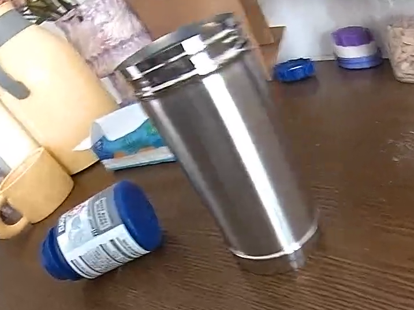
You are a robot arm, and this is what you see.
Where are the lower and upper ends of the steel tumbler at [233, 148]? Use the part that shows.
[283, 273] and [173, 29]
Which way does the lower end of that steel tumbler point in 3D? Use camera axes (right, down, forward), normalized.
(0.39, 0.83, 0.40)
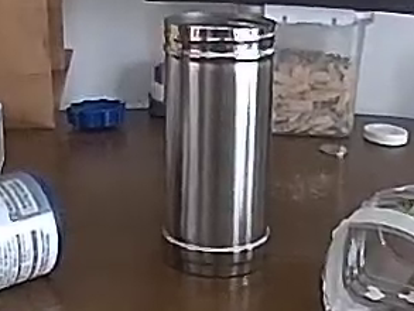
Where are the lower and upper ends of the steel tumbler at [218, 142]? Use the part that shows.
[213, 271] and [222, 13]
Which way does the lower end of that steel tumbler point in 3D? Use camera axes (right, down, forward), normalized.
(-0.03, 0.96, 0.27)
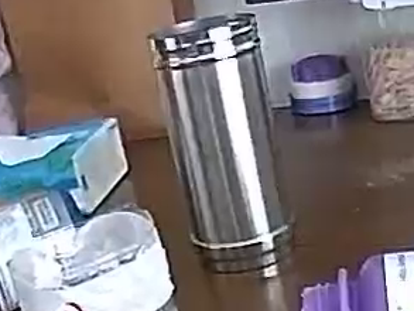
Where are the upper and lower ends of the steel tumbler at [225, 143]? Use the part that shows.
[204, 17] and [248, 270]
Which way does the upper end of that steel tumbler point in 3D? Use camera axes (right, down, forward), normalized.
(-0.18, -0.95, -0.24)
